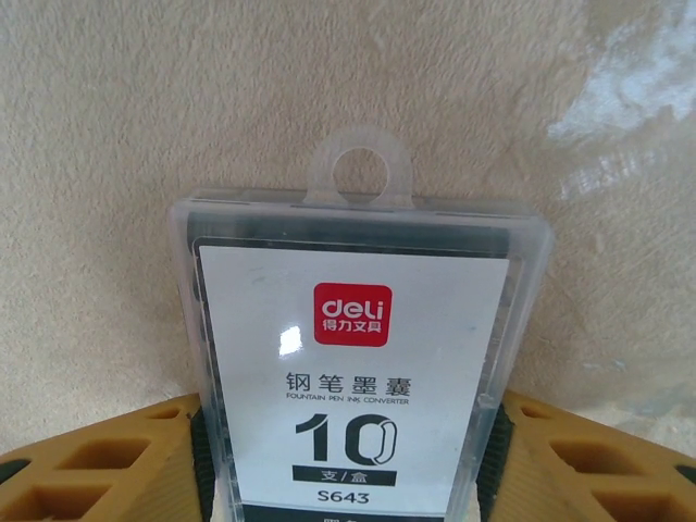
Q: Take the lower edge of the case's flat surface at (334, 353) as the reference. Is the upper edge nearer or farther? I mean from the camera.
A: nearer
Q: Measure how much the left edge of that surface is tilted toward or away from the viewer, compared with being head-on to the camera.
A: 4° away
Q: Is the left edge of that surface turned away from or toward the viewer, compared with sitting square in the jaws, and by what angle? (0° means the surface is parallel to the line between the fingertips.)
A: 1° away
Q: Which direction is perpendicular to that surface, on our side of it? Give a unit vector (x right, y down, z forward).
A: [-0.02, 0.45, -0.89]
